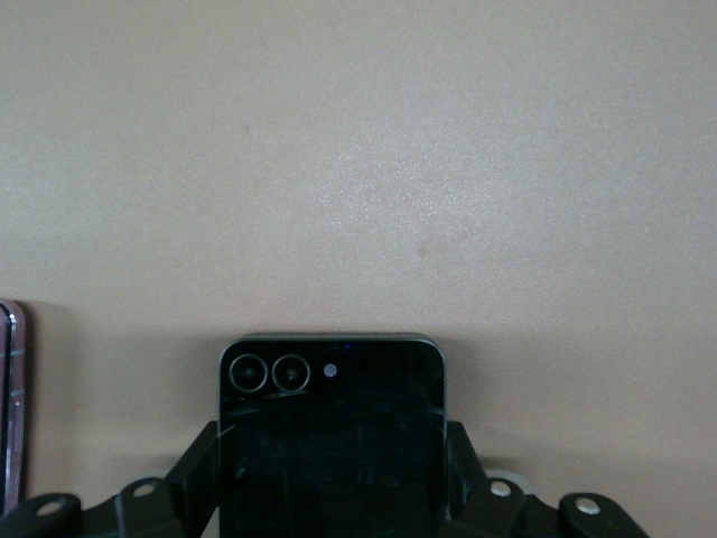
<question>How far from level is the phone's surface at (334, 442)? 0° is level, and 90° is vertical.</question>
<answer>3 degrees</answer>
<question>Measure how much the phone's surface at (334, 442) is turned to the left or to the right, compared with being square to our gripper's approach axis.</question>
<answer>1 degree right</answer>
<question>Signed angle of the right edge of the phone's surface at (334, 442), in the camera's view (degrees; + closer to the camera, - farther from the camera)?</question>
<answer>3</answer>
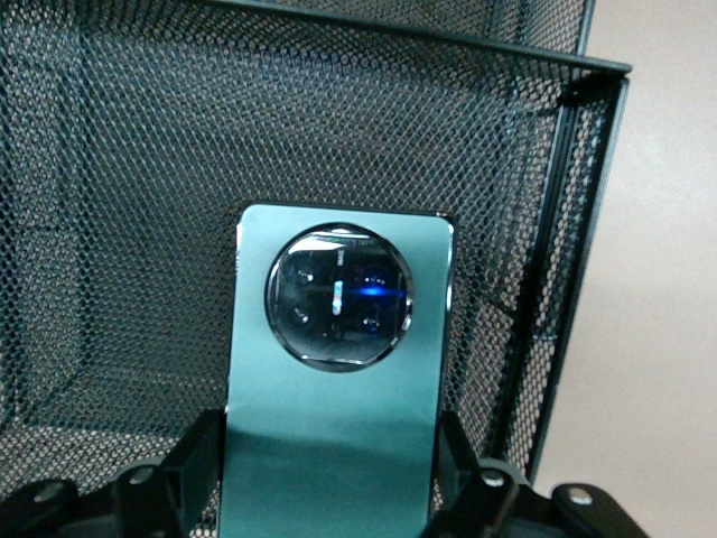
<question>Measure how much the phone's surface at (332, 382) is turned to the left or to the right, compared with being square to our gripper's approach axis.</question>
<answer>2 degrees left</answer>
